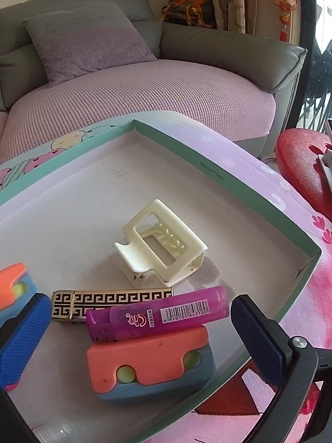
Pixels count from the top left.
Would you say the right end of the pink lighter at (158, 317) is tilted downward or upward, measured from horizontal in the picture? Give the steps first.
Ends: right (227, 299); left (87, 328)
Result: Up
